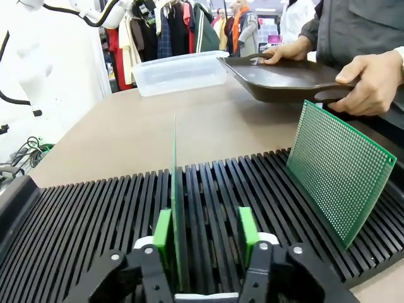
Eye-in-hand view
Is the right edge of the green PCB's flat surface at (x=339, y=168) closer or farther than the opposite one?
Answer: Closer.
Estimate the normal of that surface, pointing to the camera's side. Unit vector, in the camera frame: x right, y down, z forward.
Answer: [-0.99, -0.05, -0.15]
